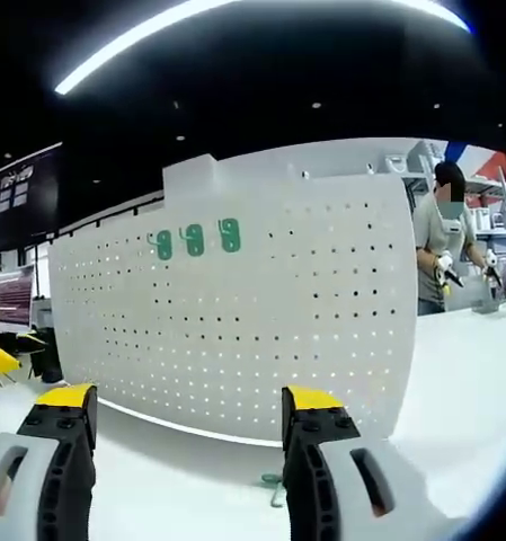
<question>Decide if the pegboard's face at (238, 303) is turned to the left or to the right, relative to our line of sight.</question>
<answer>left</answer>
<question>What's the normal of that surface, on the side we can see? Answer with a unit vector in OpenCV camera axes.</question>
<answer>[-0.23, 0.02, -0.97]</answer>
